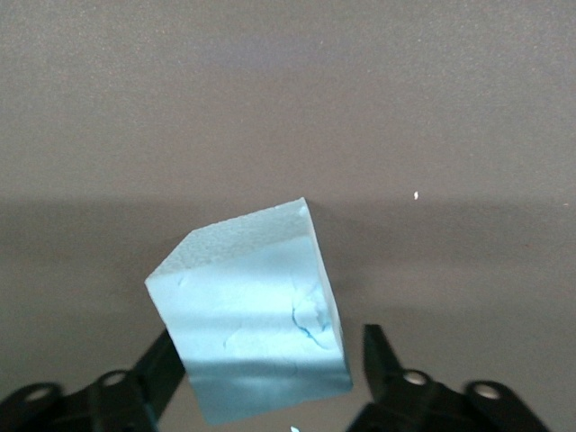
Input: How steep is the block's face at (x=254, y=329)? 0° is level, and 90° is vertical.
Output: 1 degree
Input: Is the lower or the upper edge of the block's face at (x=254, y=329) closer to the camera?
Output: upper
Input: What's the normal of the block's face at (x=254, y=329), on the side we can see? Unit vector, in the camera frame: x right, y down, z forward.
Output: [0.01, 0.22, -0.98]
